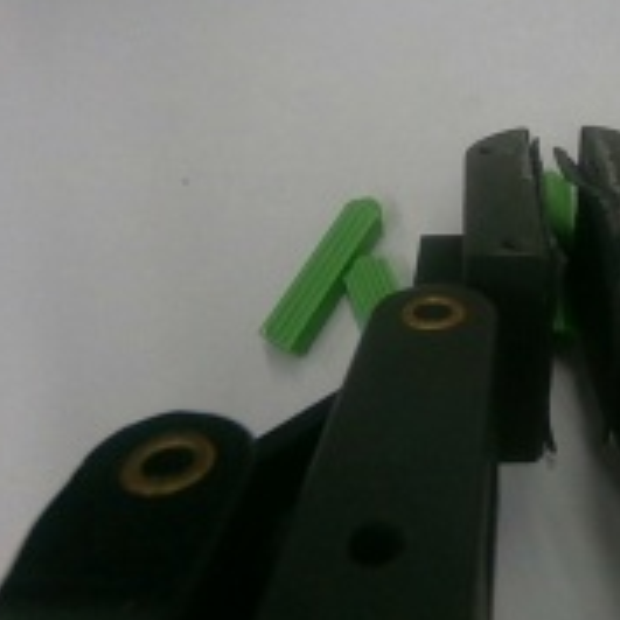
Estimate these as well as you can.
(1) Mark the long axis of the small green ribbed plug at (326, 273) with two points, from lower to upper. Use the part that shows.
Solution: (278, 348) and (372, 200)
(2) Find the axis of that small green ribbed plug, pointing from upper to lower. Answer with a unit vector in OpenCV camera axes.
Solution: (-0.52, 0.84, -0.16)
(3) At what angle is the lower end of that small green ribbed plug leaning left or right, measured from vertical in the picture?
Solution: 33 degrees left
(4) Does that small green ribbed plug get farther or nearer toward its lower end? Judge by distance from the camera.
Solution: Nearer
